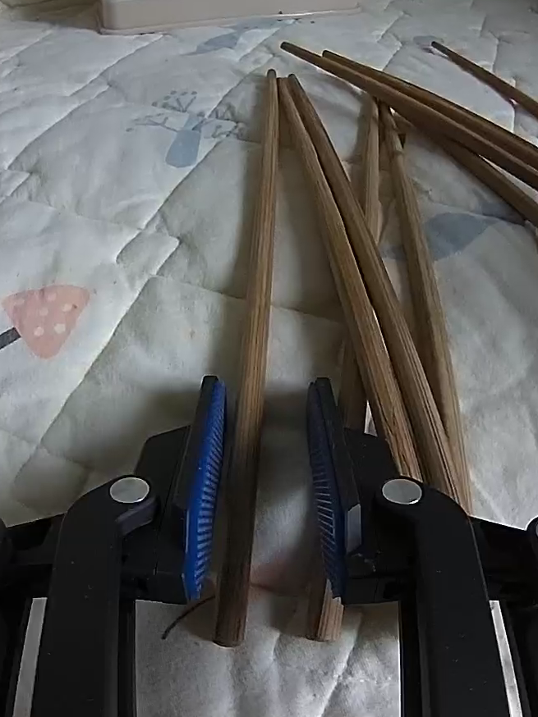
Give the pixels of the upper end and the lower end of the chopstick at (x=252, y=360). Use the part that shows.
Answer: (x=277, y=69) and (x=231, y=646)
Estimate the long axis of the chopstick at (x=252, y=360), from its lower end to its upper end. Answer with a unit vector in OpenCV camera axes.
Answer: x=0.05, y=-0.84, z=0.54
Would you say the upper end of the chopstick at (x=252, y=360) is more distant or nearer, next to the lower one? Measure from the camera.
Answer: more distant
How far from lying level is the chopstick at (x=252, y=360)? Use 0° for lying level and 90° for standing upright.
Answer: 0°
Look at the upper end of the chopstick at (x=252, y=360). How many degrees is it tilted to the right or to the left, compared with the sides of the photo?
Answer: to the right by 5°
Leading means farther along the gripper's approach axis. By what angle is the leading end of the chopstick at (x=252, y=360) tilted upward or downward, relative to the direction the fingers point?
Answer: upward by 32°
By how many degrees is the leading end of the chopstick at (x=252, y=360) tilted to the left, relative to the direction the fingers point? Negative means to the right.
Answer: -4
